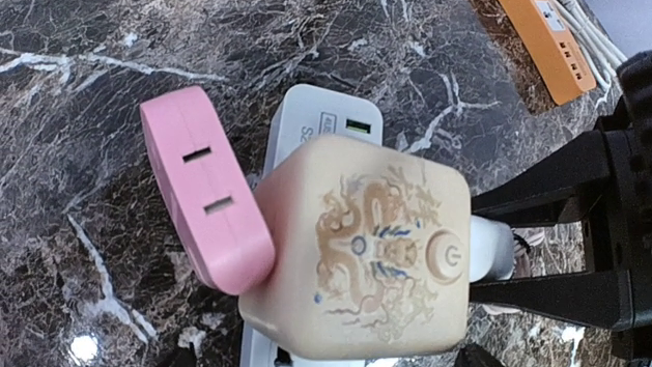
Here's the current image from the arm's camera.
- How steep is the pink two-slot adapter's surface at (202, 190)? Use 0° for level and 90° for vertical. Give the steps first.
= Normal (right, down, forward): [0.36, -0.24, -0.90]
Up: [0.32, -0.22, -0.92]
Result: 3°
